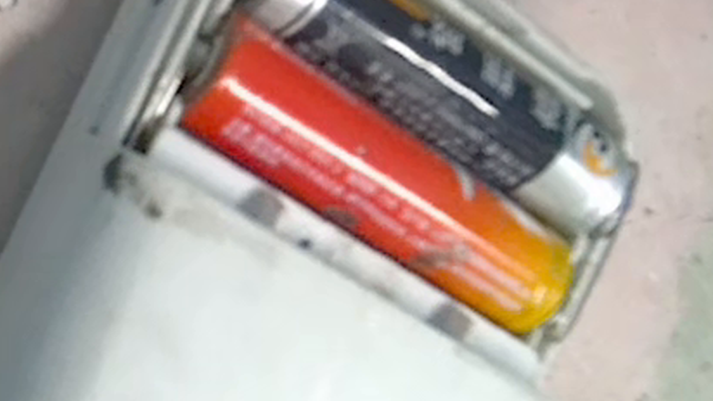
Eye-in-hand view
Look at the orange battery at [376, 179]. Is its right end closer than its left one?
no
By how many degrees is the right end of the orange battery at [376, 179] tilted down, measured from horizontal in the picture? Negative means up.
33
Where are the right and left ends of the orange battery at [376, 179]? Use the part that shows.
[565, 300] and [203, 69]
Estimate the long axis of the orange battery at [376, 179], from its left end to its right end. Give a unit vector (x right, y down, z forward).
x=0.70, y=0.43, z=0.58
